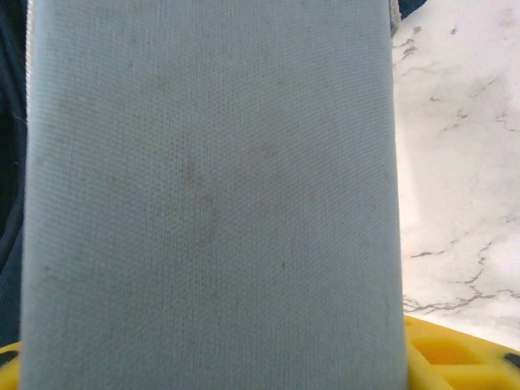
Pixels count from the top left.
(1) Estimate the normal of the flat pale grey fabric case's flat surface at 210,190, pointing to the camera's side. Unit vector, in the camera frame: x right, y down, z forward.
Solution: (0.21, -0.08, -0.97)
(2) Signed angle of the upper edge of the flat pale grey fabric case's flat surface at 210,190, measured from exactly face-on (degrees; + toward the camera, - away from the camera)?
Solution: -6
